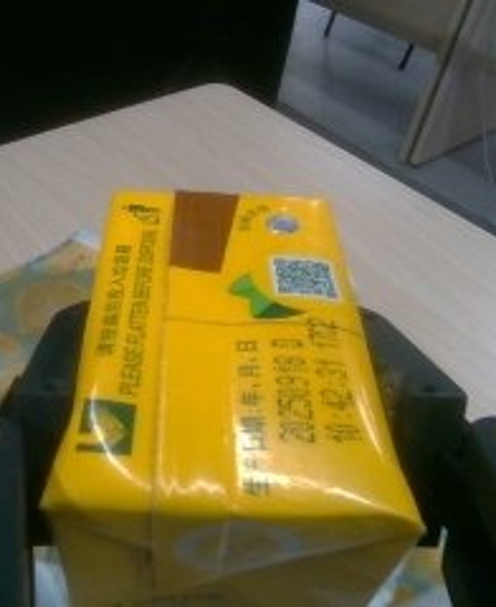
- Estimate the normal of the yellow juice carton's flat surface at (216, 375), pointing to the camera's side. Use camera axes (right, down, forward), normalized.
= [0.12, -0.68, -0.72]
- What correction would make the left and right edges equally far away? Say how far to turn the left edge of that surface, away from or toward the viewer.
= Turn it 6 degrees away from the viewer.
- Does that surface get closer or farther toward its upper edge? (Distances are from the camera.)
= Farther.
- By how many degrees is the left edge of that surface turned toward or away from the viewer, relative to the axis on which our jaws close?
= 0 degrees.
